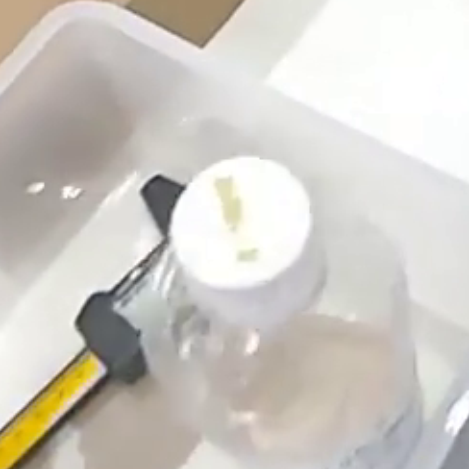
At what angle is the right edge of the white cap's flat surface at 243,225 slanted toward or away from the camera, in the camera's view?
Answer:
toward by 7°
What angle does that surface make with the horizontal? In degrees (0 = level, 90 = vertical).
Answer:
8°
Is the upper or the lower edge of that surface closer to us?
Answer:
lower
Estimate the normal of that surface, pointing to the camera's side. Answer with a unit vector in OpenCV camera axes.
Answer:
[-0.12, -0.31, -0.94]
